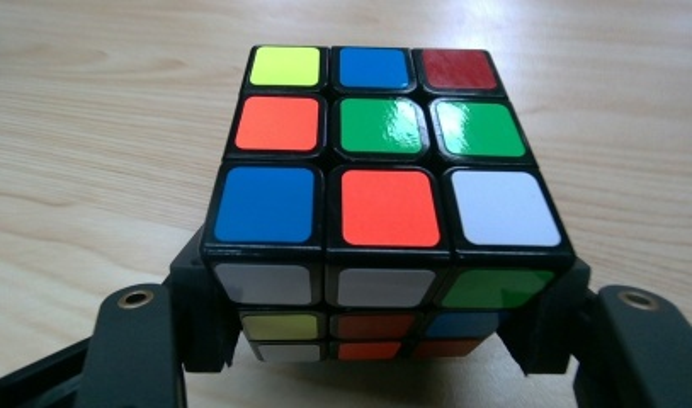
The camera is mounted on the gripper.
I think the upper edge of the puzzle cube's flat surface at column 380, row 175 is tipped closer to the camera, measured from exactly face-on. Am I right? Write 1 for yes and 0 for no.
0

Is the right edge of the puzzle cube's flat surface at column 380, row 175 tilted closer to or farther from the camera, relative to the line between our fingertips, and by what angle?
1 degree farther.

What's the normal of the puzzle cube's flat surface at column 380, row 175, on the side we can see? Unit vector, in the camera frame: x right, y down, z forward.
(0.06, -0.55, -0.83)

